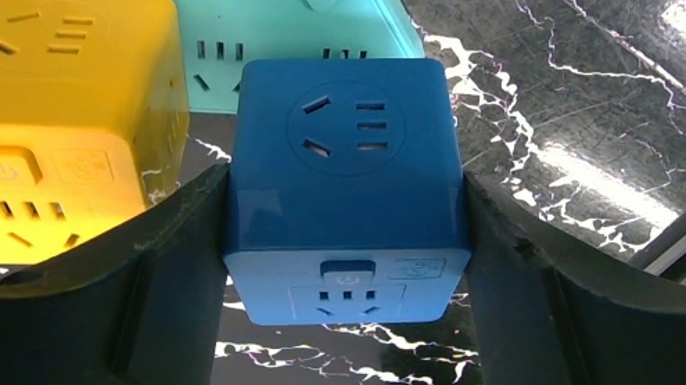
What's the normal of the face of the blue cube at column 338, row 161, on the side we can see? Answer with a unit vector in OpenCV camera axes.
[0.02, -0.48, -0.88]
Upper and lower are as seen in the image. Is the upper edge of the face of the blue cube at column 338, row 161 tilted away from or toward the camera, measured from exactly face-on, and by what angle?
away by 32 degrees
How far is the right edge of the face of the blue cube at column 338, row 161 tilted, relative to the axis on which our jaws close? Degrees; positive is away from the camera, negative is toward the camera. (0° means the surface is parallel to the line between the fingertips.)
2
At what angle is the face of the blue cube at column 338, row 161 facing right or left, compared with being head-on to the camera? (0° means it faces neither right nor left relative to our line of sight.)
right by 1 degree
